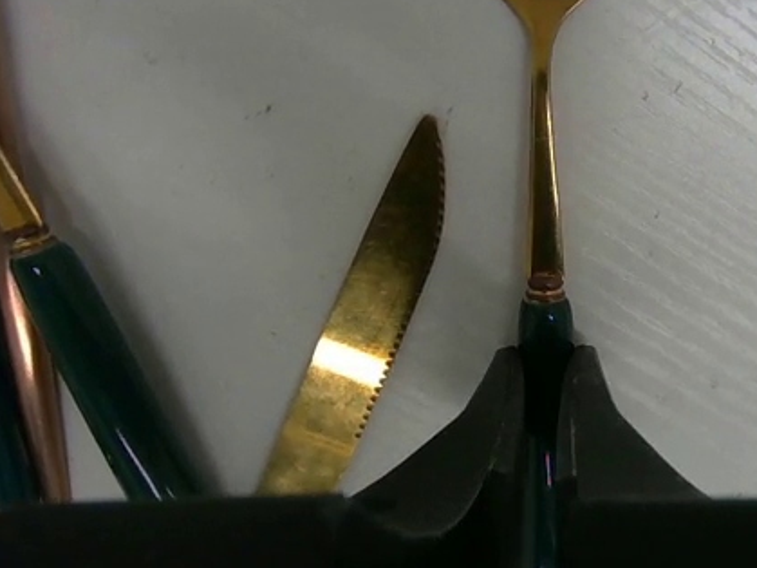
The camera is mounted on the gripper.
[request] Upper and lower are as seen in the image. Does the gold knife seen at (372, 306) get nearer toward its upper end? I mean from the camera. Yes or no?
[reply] Yes
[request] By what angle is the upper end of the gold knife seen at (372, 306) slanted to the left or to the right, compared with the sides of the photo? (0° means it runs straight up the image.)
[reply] 21° to the right
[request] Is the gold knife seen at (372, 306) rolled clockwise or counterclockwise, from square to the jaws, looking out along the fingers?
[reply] Clockwise
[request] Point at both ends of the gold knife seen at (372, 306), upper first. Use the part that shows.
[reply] (443, 122) and (297, 503)
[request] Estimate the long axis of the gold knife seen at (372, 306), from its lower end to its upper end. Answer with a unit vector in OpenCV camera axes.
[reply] x=0.32, y=-0.86, z=-0.39
